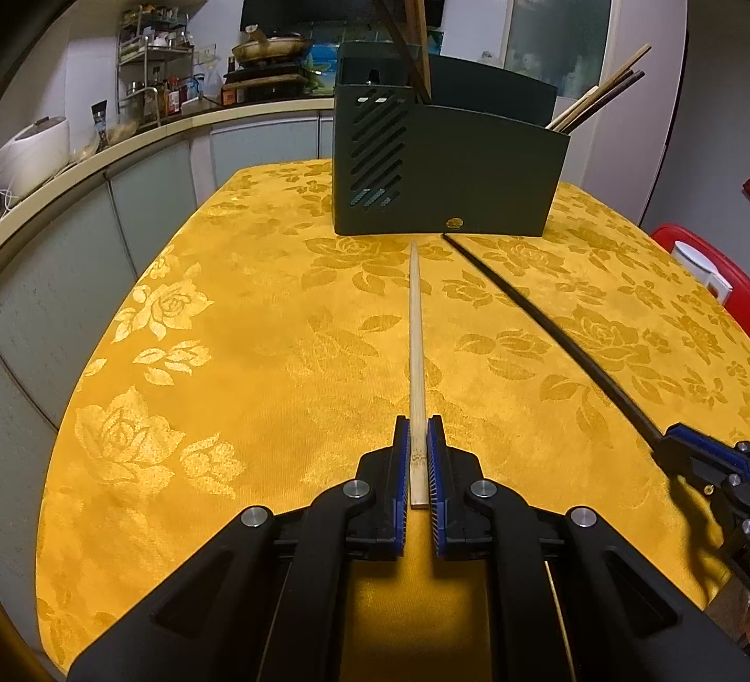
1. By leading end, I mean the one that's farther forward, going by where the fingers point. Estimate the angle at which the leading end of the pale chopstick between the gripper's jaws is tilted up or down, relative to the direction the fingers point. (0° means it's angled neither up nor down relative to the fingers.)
29° up
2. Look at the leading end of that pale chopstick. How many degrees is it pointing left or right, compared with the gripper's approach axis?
0°
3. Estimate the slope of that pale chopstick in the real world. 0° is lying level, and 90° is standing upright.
0°
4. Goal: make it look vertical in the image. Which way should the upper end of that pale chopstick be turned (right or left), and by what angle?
Turn it 1° right
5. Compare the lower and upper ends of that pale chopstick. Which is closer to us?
Lower
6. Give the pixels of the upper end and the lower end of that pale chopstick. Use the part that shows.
column 414, row 242 and column 419, row 508
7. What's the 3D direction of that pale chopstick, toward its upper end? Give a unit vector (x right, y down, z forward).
x=0.08, y=-0.69, z=0.72
